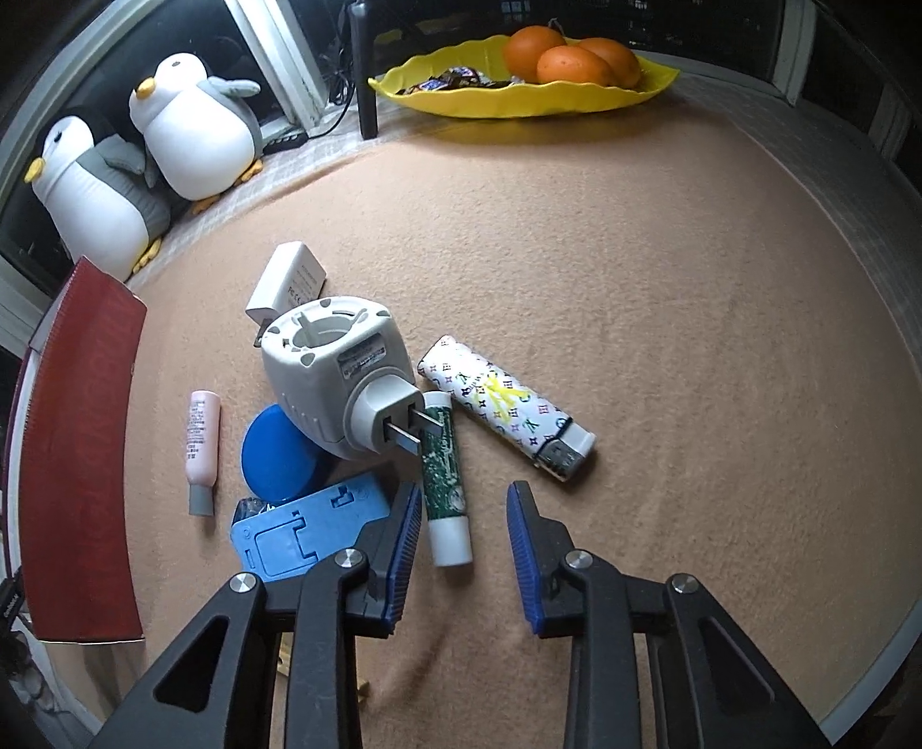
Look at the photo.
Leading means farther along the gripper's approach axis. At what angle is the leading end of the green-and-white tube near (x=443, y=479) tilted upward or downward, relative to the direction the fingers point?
Up by 56°
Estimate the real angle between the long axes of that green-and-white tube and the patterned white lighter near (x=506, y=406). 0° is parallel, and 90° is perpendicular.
43°
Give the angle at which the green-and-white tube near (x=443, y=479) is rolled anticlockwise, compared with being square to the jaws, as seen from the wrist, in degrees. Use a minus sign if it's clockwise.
7
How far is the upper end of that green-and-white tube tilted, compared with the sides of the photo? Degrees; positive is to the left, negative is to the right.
6
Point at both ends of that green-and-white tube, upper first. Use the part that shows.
(x=435, y=391) and (x=452, y=567)
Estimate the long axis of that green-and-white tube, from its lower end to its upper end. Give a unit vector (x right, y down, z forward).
x=-0.10, y=-0.91, z=0.40
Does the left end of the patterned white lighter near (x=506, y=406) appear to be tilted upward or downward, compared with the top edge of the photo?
Up
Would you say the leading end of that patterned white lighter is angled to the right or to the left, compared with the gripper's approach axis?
Left
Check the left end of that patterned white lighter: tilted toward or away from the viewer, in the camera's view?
Away
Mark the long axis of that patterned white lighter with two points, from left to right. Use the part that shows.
(x=429, y=347) and (x=583, y=465)
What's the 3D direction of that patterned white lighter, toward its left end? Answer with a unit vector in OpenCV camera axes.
x=-0.74, y=-0.56, z=0.38
